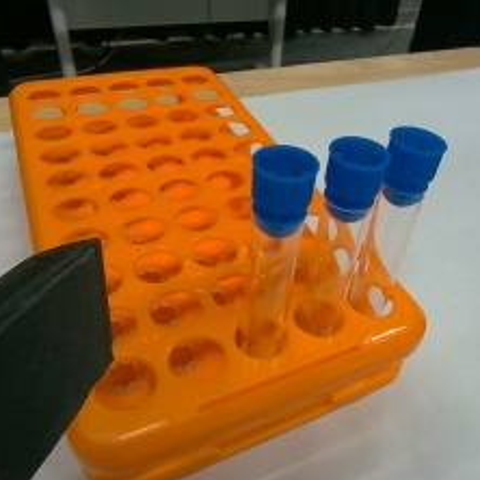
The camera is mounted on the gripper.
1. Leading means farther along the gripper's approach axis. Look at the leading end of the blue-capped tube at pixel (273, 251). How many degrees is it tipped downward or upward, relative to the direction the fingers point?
63° downward
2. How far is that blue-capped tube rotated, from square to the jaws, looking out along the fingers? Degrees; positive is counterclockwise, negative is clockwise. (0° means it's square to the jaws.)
-9
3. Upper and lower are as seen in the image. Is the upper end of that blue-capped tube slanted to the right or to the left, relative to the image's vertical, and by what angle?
9° to the right
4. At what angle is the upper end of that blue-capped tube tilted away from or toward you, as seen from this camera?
49° toward me
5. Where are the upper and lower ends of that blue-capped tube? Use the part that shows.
(290, 146) and (256, 357)
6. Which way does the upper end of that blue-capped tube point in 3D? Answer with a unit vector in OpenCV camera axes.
(0.06, -0.71, -0.70)
